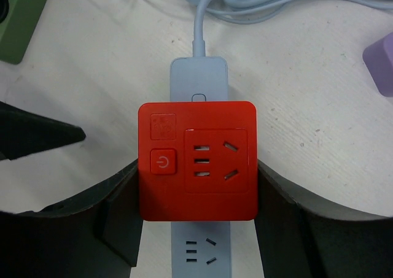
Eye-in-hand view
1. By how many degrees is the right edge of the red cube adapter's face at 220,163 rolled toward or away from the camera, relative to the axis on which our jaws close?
2° toward the camera.
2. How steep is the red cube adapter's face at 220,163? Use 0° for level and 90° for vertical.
9°.
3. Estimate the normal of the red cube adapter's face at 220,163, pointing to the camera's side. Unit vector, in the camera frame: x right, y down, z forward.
x=-0.05, y=-0.04, z=-1.00
